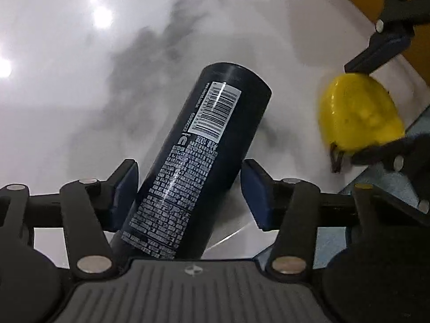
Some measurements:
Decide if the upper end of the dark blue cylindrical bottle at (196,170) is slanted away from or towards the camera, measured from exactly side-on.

Away from the camera

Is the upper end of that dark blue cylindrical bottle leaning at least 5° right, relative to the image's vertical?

Yes

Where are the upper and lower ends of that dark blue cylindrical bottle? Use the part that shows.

(241,65) and (148,272)

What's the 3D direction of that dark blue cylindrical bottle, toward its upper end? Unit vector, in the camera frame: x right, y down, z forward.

x=0.38, y=-0.90, z=0.19

